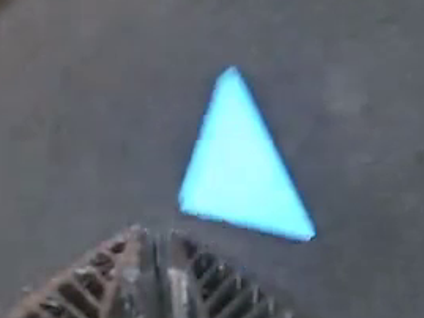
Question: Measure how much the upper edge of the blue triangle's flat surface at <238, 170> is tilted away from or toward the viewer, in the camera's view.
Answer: 22 degrees toward the viewer

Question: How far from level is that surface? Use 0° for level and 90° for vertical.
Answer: 0 degrees

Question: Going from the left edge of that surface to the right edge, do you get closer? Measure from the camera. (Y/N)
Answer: N

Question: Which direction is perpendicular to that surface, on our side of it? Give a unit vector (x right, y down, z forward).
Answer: (0.14, 0.35, -0.93)

